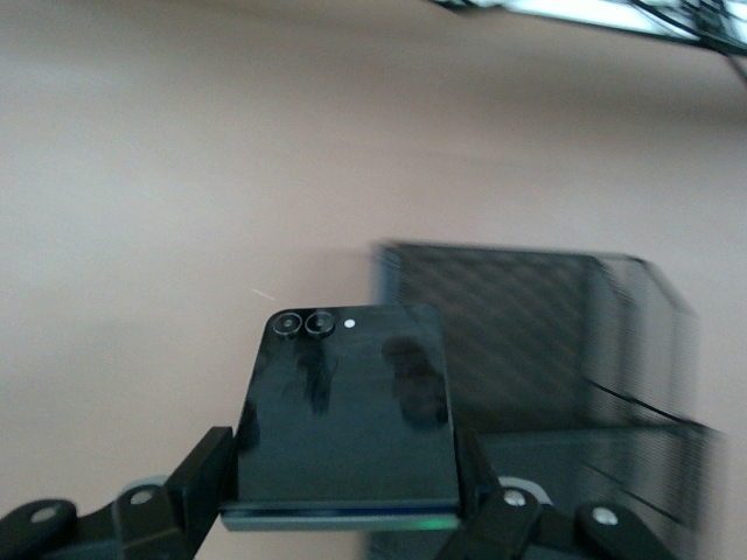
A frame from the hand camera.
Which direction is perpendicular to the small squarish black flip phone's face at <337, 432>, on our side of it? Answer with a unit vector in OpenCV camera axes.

(-0.05, -0.68, -0.73)

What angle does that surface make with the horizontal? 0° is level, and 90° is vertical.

46°

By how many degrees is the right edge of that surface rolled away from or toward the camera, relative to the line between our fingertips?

Toward the camera by 2°

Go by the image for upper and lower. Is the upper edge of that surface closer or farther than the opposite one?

Farther

